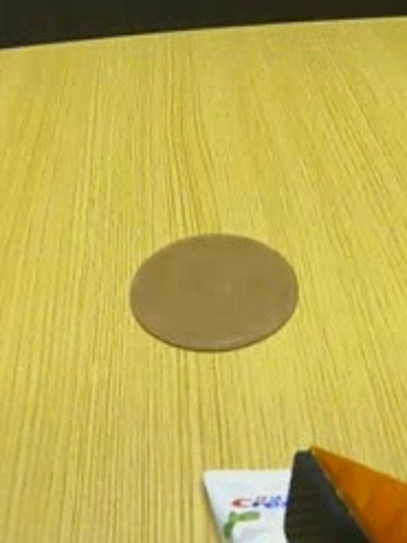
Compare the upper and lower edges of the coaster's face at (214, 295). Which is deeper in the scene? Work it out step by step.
Normal (right, down, forward): x=-0.13, y=-0.65, z=-0.75
Result: upper
